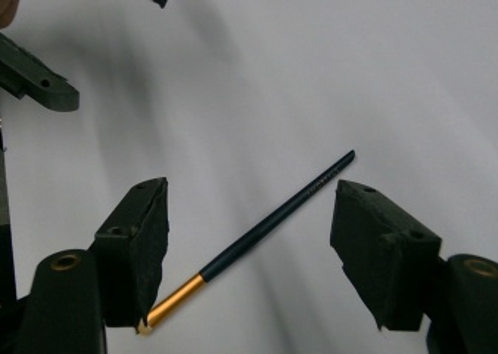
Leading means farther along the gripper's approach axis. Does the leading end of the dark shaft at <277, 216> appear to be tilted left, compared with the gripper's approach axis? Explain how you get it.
Ends: right <354, 153>; left <203, 278>
Axis, left to right (right, down, forward): x=0.77, y=-0.60, z=0.22
Fingers: x=-0.09, y=-0.31, z=0.95
Result: no
